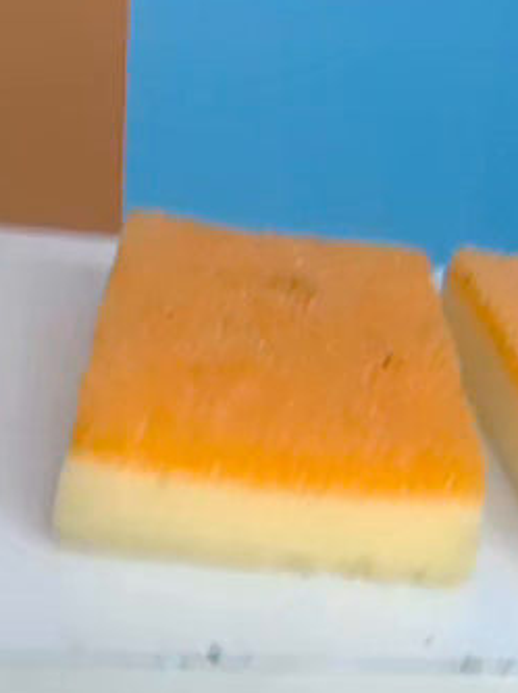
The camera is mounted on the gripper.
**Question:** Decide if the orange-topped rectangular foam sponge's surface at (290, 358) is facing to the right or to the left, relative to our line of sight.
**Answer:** Right

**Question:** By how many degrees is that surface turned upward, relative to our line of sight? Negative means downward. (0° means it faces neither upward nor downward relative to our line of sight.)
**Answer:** 69

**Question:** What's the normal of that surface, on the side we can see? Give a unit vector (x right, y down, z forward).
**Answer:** [0.09, -0.93, -0.35]

